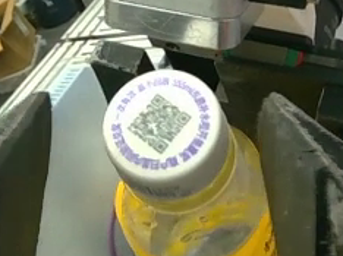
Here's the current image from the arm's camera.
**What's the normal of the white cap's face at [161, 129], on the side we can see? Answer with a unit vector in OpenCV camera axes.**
x=-0.20, y=-0.37, z=-0.91

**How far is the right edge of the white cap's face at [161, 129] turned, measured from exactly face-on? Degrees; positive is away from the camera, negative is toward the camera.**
-13

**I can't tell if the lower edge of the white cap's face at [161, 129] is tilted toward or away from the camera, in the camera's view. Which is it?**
toward

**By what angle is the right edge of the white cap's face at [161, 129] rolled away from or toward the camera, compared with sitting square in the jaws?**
toward by 12°

